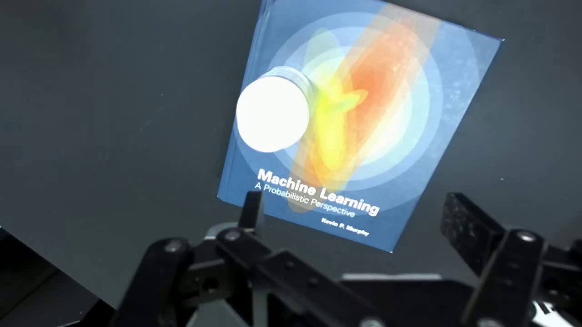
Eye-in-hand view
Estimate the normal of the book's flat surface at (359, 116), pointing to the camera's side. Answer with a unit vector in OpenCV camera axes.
[-0.11, 0.40, -0.91]
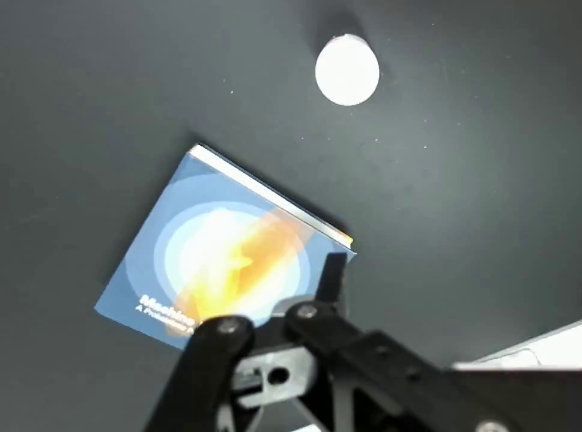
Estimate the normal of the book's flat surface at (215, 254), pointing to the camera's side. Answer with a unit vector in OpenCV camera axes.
[-0.11, 0.45, -0.89]
